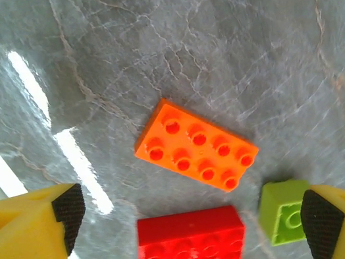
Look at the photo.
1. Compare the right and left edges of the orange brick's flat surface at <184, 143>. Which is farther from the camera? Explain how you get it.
Normal (right, down, forward): (0.20, 0.40, -0.89)
Result: The right edge
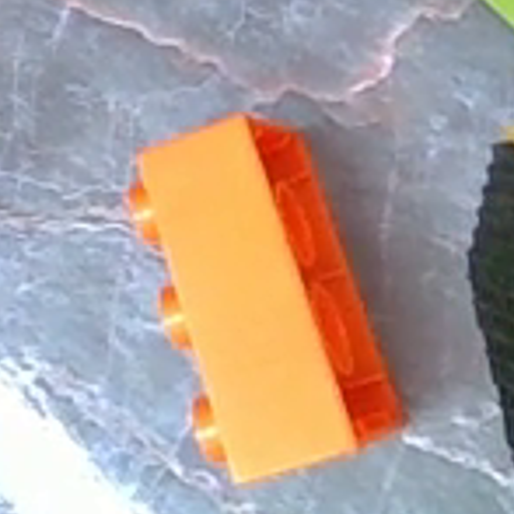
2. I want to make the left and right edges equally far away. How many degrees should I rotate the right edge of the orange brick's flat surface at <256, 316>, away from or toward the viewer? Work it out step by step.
Normal (right, down, forward): (-0.30, 0.00, -0.95)
Result: Turn it away from the viewer by 17°
